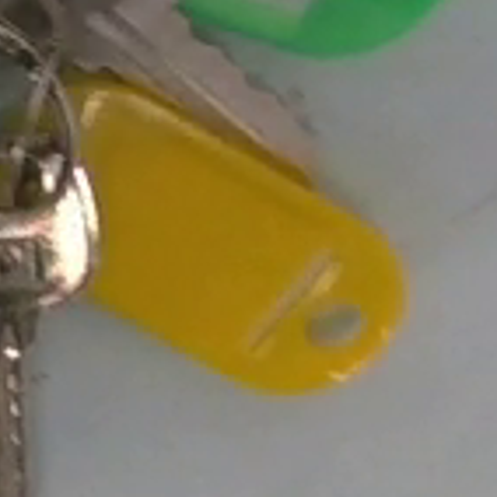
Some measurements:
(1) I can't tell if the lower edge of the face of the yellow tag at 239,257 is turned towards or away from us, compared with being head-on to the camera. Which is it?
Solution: Away from us
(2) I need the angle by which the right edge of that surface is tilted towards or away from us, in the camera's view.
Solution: 19° away from us
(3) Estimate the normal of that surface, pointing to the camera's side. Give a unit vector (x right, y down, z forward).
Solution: [0.30, 0.40, -0.87]
